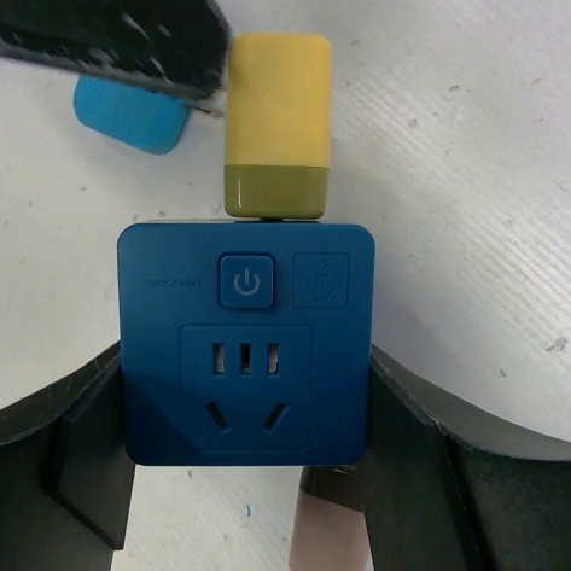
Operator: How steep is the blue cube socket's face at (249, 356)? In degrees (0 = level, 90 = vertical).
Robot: 23 degrees
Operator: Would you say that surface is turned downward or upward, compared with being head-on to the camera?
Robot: downward
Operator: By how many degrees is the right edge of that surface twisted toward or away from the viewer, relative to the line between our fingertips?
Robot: 0 degrees
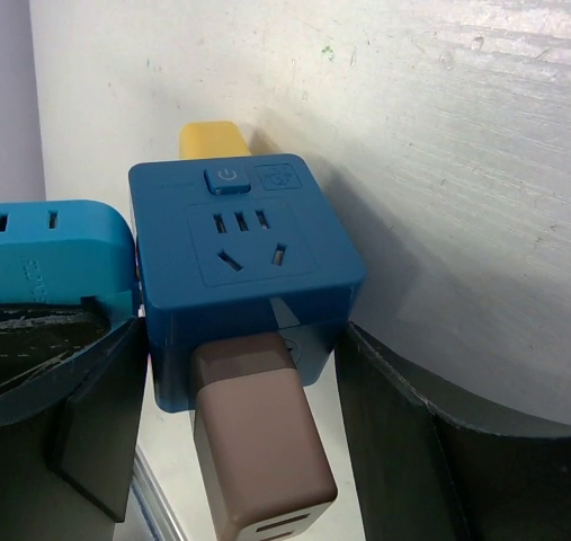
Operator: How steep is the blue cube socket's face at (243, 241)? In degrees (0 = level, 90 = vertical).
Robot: 77 degrees
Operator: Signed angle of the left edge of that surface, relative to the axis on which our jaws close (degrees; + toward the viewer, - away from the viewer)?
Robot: 6
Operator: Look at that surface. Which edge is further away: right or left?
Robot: the right edge
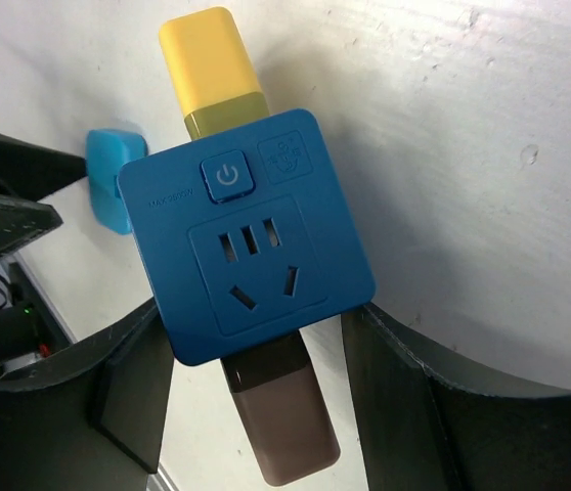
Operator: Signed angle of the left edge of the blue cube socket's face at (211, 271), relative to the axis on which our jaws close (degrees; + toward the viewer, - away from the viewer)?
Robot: 3
